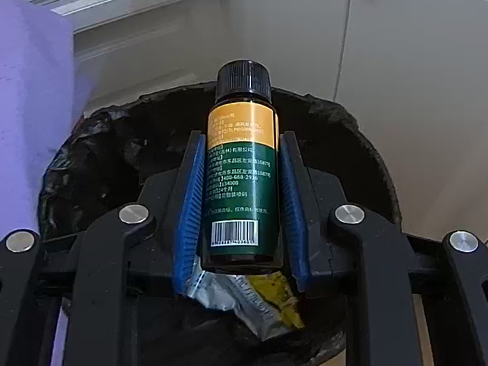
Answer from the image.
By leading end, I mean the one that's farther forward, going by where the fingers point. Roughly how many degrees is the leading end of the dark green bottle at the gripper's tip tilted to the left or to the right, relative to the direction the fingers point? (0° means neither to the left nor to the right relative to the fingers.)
3 degrees left
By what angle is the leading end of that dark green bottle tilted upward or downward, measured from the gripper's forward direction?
37 degrees up
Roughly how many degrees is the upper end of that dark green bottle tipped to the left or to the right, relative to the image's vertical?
2 degrees left
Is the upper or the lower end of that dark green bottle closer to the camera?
lower
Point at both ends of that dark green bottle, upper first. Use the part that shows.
(238, 60) and (246, 275)
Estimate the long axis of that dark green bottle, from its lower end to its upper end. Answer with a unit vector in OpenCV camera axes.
(-0.04, -0.95, 0.31)
